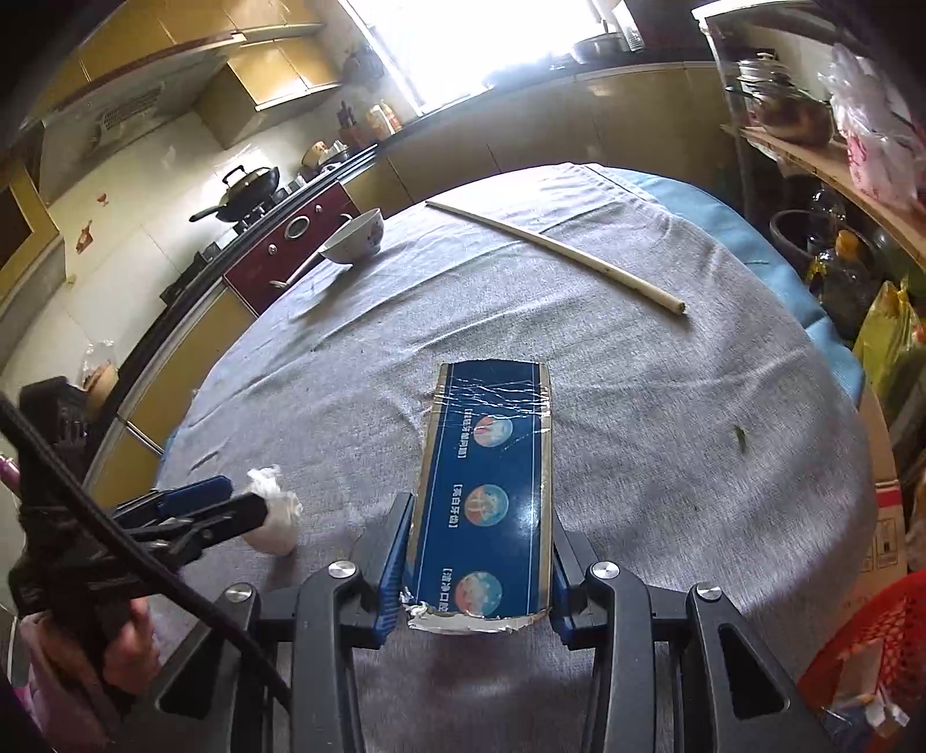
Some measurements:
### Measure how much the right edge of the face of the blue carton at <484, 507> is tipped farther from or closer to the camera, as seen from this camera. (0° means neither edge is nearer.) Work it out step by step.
Normal (right, down, forward): x=-0.11, y=-0.65, z=-0.75
Result: closer to the camera by 3°

